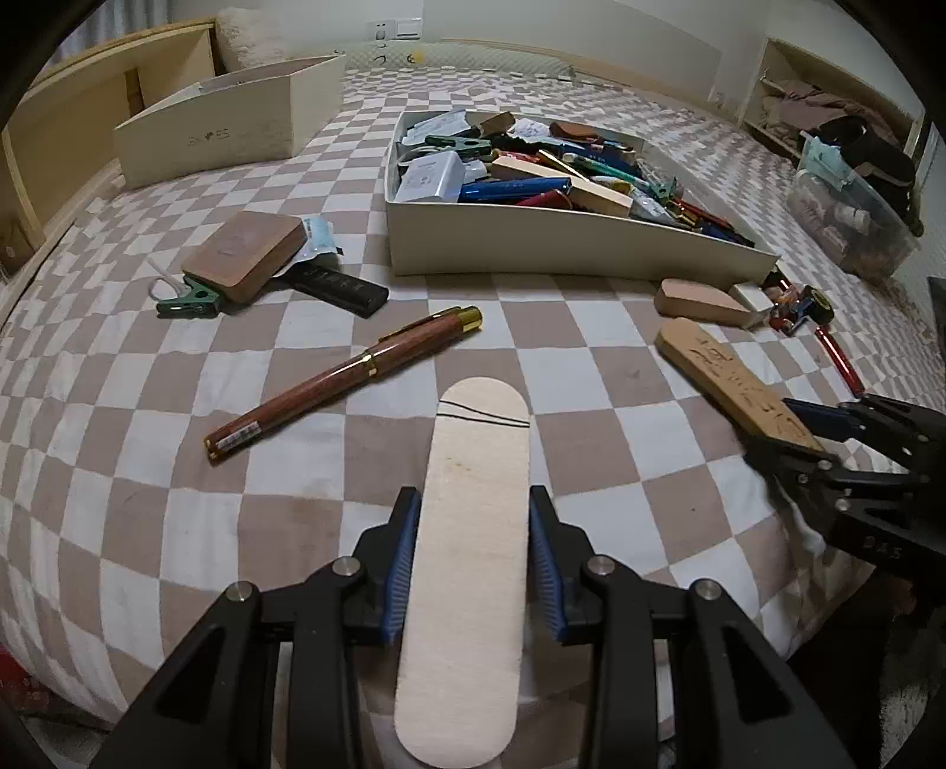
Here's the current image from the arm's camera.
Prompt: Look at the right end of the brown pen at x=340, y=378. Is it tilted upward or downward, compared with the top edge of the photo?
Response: Up.

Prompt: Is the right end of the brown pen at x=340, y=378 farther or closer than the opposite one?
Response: Farther.

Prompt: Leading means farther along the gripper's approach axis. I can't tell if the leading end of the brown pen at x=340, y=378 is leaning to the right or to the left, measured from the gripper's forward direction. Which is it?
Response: Right.

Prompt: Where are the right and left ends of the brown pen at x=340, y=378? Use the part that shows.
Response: x=480, y=312 and x=206, y=452

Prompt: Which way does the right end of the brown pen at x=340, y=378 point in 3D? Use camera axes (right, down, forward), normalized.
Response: [0.77, -0.43, 0.47]

